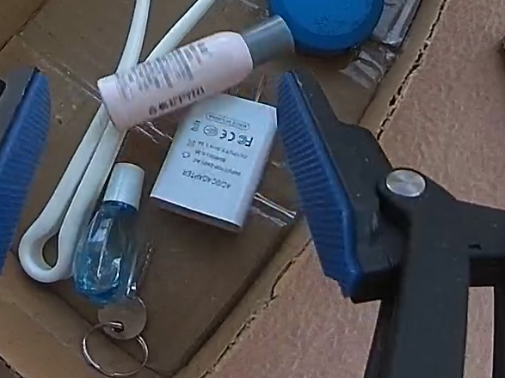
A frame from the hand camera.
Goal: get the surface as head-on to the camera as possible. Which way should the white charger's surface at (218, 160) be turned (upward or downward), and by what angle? Turn it 14 degrees downward.
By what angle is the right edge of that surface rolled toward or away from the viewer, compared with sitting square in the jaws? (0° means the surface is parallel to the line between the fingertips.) 9 degrees toward the viewer.
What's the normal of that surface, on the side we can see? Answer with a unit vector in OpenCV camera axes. [0.01, -0.18, -0.98]
